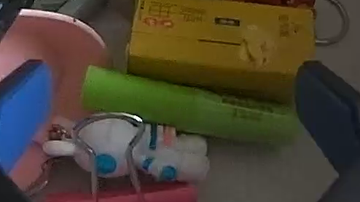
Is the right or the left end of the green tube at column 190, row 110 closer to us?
Left.
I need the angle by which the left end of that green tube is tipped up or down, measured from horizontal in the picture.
Up by 13 deg.
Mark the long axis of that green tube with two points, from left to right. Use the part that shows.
column 83, row 84 and column 297, row 132
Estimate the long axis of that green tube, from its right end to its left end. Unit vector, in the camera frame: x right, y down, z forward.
[-0.96, -0.23, -0.14]
